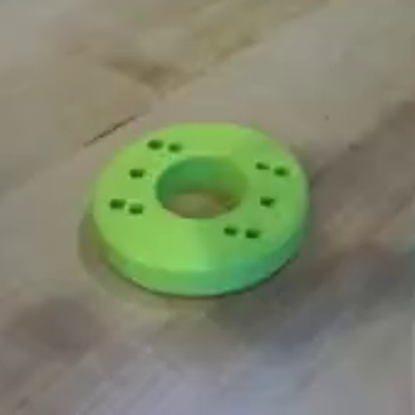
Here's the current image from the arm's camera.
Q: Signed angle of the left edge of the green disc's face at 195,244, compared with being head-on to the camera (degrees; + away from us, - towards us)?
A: 4
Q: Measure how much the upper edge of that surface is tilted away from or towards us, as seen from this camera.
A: 42 degrees away from us
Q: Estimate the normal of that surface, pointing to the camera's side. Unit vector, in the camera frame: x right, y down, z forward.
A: x=-0.04, y=-0.70, z=-0.72
